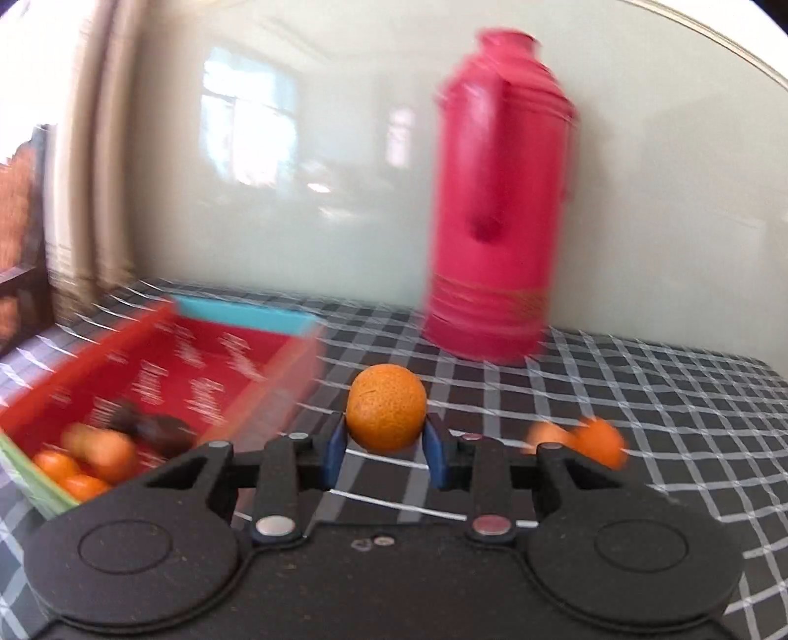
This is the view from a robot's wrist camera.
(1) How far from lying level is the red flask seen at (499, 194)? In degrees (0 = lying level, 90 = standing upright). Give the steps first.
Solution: Ends: upper (497, 29); lower (485, 361)
Axis, lower to upper (right, down, forward): [-0.01, -0.91, -0.42]
Up: [0.06, -0.92, -0.38]
Result: 85°
